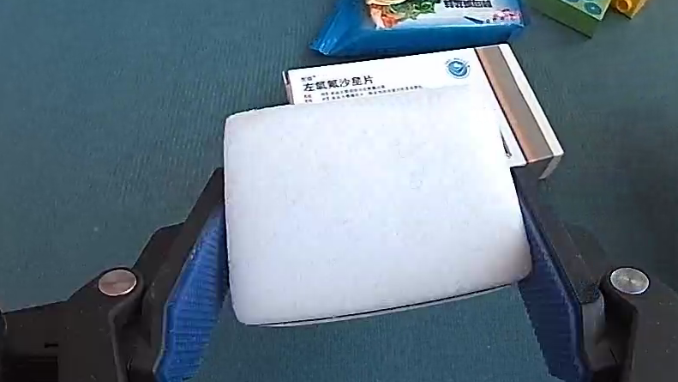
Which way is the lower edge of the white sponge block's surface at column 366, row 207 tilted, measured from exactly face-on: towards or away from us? towards us
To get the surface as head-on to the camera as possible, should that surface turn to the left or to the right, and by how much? 0 degrees
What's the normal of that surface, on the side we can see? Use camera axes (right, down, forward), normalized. x=-0.05, y=-0.32, z=-0.94
